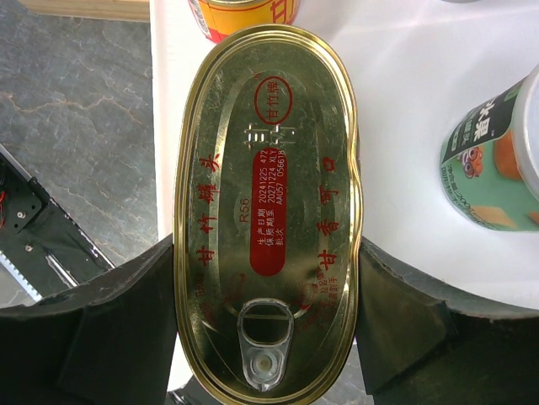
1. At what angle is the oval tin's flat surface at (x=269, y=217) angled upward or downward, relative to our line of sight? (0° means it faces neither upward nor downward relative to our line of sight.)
2 degrees upward.
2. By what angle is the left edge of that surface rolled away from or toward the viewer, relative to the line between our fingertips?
4 degrees away from the viewer.
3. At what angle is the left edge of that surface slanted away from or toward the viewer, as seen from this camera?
3 degrees away from the viewer.
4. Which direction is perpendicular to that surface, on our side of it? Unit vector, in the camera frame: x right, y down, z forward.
[-0.06, -0.08, -1.00]
